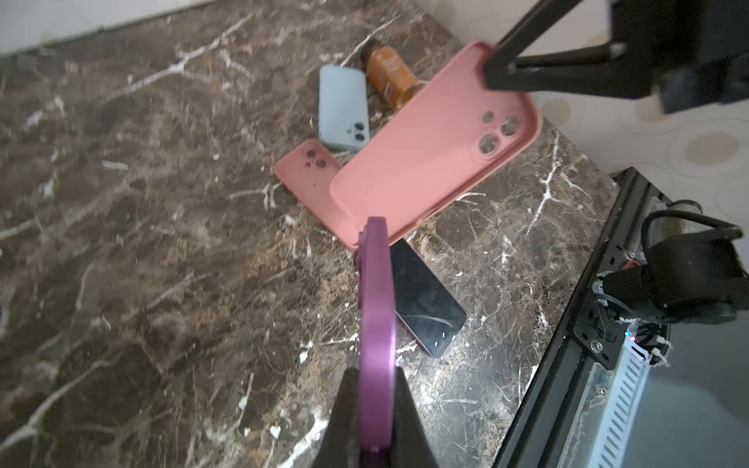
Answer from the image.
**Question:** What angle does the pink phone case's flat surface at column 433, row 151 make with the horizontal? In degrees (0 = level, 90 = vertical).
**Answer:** 58 degrees.

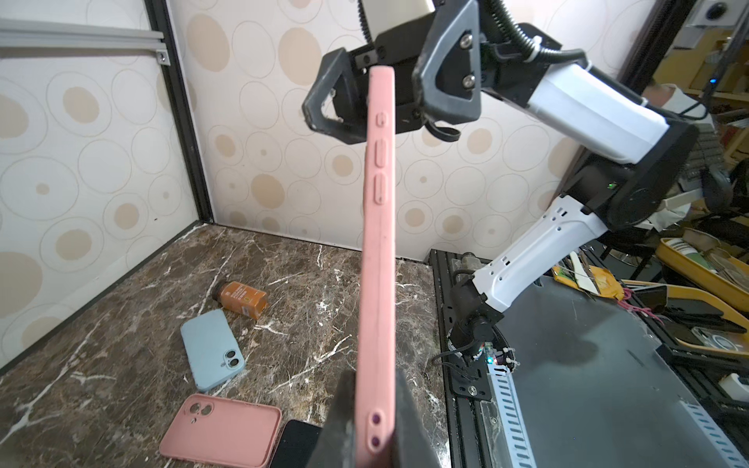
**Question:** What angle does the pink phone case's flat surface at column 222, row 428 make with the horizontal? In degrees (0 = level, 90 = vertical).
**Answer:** 1 degree.

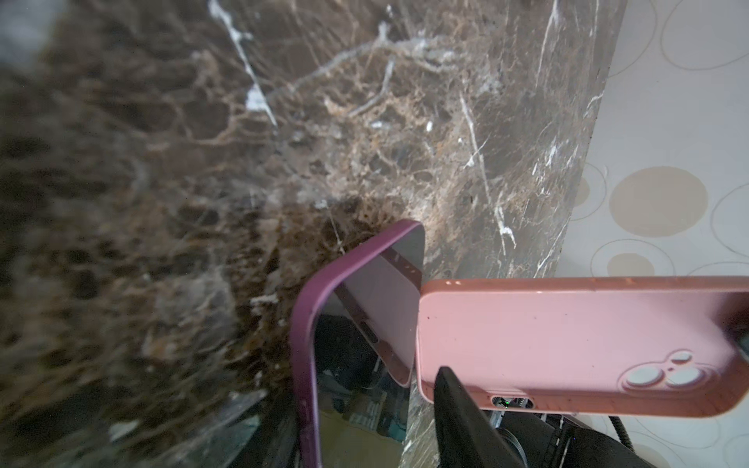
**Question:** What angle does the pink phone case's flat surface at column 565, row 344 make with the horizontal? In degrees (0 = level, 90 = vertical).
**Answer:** 51 degrees.

